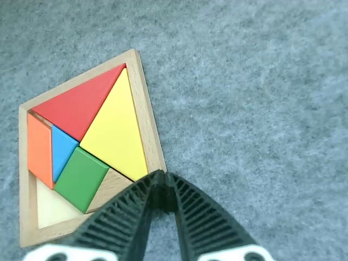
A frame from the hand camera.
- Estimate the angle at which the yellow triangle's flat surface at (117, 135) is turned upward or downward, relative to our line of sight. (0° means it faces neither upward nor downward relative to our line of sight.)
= 18° up
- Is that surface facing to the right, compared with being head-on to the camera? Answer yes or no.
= no
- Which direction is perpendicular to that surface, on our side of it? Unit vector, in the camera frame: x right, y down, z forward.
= [-0.35, -0.28, -0.89]
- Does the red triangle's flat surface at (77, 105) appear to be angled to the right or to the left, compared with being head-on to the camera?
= left
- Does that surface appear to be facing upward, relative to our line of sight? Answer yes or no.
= yes
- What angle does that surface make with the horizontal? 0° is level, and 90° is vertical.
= 1°
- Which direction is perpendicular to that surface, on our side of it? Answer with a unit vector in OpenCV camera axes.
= [-0.37, -0.29, -0.88]
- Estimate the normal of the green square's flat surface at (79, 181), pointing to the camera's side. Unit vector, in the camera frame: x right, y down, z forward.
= [-0.39, -0.26, -0.88]
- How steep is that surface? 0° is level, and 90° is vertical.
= 2°
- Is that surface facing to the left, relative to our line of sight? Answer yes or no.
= yes
